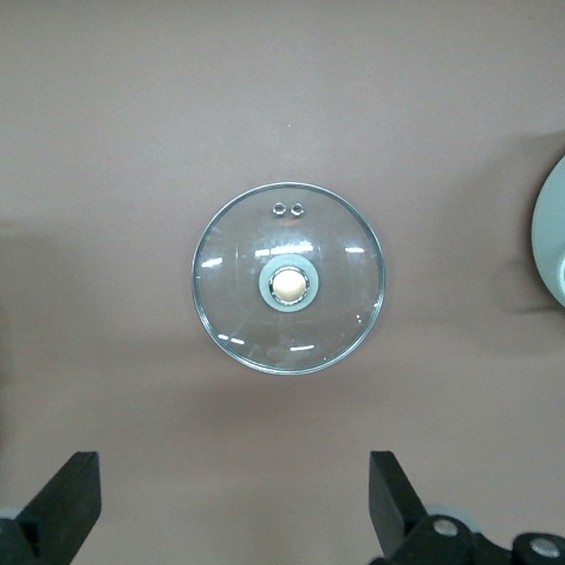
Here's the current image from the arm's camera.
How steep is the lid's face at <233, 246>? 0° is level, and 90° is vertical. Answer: 0 degrees
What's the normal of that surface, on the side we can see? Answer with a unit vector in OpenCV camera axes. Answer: x=0.03, y=0.11, z=-0.99
